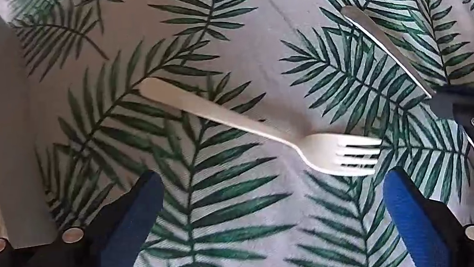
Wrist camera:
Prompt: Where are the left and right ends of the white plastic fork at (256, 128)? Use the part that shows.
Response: (139, 83) and (375, 168)

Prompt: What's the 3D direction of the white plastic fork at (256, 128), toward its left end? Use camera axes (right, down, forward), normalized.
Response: [-0.93, -0.34, 0.10]

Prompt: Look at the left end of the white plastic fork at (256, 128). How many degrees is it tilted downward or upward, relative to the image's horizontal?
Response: Up by 20 deg.

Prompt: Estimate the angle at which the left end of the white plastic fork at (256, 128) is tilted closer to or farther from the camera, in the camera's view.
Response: Farther by 3 deg.

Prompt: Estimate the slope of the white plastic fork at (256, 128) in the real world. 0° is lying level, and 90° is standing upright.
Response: 0 deg.

